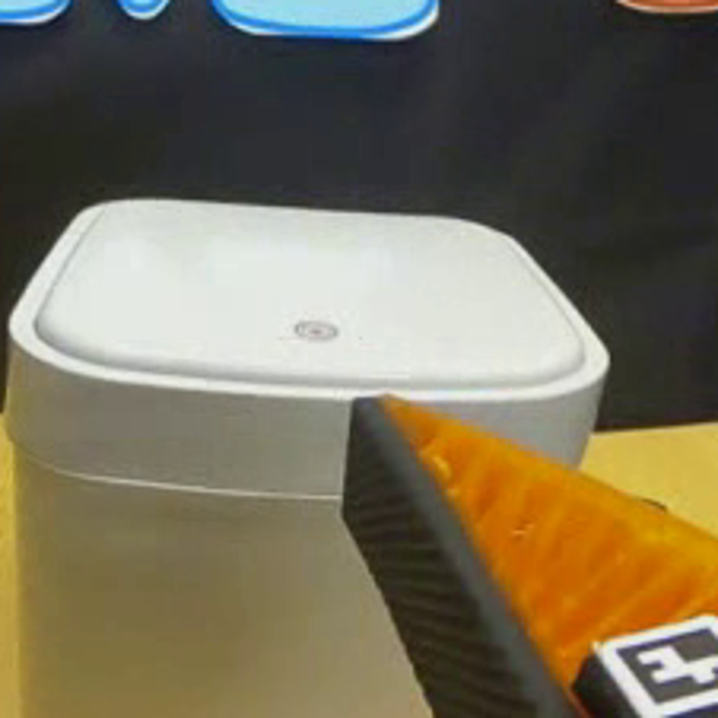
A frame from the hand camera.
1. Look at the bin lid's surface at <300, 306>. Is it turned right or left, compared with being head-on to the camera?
right
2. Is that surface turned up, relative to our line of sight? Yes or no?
yes
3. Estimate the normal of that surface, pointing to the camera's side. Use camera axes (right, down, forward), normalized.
x=0.11, y=-0.89, z=-0.43
